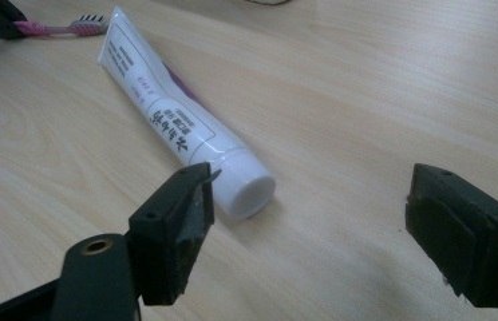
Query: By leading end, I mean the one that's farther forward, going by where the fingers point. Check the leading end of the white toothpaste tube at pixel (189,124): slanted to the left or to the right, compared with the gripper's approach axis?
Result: Left.
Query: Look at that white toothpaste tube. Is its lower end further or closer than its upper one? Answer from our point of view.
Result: Closer.
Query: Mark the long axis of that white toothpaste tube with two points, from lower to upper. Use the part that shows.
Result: (265,204) and (94,23)
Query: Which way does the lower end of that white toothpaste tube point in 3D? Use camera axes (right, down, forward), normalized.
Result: (0.59, 0.58, -0.56)
